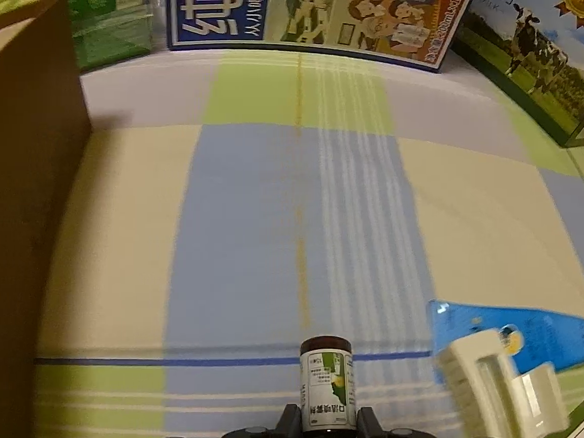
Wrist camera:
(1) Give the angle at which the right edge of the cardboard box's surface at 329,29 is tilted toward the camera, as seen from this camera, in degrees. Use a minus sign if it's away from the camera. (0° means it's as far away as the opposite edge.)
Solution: -7
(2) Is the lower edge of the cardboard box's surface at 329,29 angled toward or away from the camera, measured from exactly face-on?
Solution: Away from the camera.
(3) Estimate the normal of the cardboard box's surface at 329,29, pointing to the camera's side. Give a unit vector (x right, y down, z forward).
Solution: (0.06, 0.78, -0.63)
